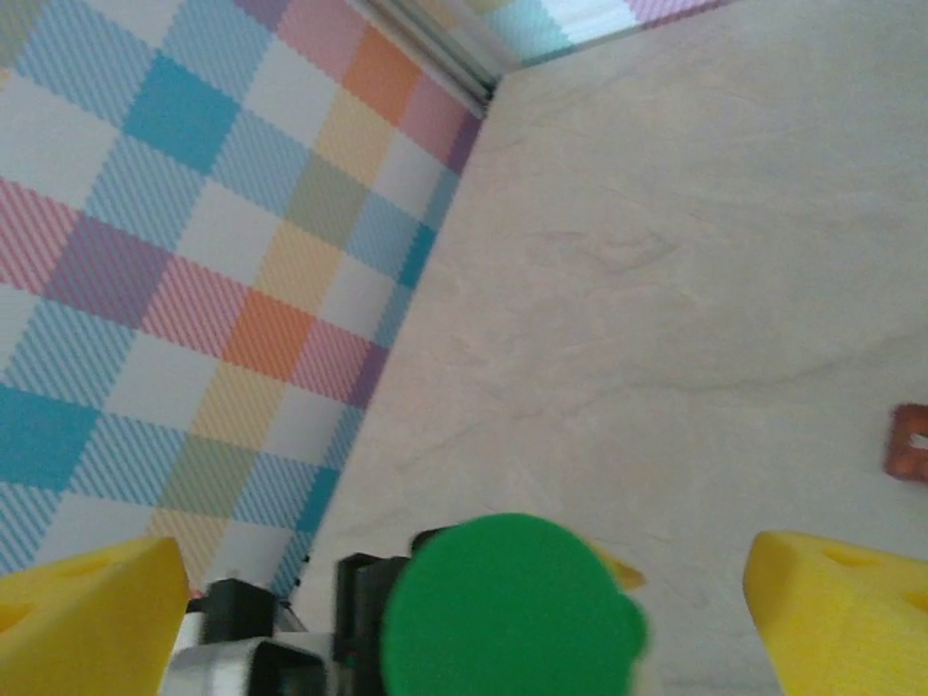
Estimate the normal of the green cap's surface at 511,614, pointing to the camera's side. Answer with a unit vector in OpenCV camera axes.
(-0.09, -0.51, -0.86)
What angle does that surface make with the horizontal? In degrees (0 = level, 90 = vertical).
39°
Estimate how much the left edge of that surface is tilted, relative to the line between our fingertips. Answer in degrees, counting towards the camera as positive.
-5
